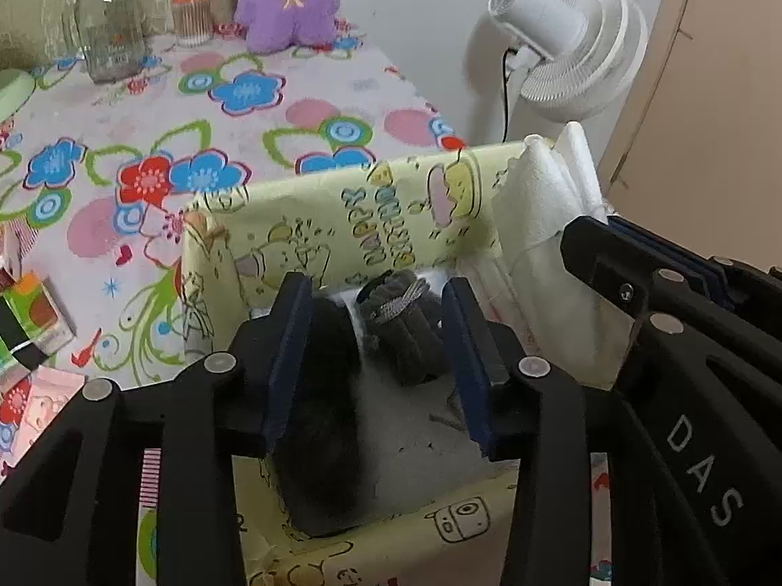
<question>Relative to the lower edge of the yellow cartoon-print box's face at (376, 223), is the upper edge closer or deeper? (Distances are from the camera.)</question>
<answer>Closer</answer>
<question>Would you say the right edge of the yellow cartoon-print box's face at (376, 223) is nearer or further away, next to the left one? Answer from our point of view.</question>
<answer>Further away</answer>
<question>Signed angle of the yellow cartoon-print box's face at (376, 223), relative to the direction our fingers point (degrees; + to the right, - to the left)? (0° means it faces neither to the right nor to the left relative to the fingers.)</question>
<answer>19</answer>
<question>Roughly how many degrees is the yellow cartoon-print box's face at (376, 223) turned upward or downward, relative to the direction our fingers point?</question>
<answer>Downward by 20°</answer>
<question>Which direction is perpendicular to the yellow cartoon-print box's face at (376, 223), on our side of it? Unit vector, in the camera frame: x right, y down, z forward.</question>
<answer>(0.35, 0.73, -0.58)</answer>
